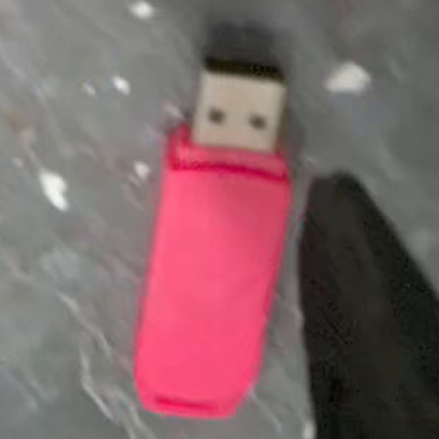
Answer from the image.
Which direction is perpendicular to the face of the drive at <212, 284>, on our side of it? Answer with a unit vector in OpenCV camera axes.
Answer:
(0.12, 0.66, -0.74)
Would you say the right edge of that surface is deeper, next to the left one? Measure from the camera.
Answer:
Yes
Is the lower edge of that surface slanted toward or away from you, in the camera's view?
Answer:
Away
